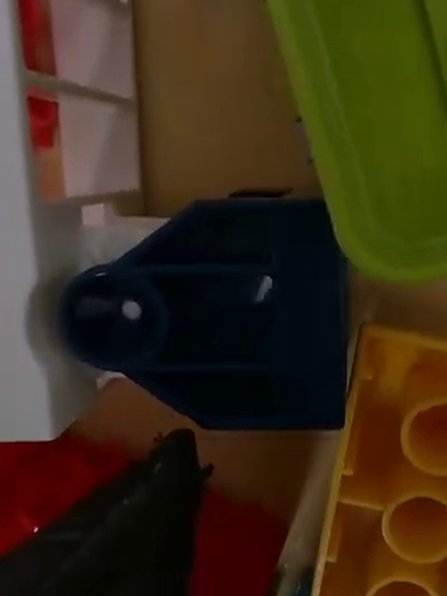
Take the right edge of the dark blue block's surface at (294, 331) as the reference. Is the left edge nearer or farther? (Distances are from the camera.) farther
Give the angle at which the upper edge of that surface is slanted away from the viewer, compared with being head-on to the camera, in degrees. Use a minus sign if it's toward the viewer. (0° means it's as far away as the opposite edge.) -16
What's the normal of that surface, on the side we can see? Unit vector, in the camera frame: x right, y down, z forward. [-0.30, 0.21, -0.93]
